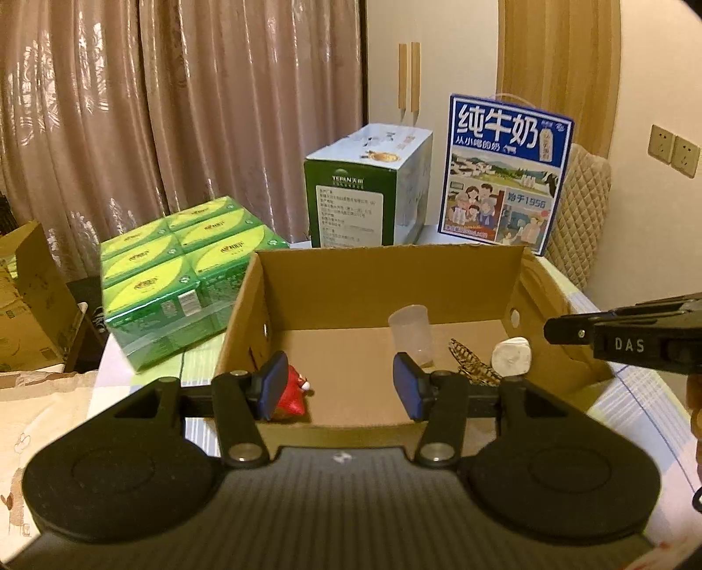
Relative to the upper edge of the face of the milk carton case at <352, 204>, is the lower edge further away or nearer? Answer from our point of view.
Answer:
further away
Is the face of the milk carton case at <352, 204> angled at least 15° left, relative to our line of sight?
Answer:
yes
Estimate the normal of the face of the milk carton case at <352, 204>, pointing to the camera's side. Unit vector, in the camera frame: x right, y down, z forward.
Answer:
[-0.38, 0.57, -0.73]
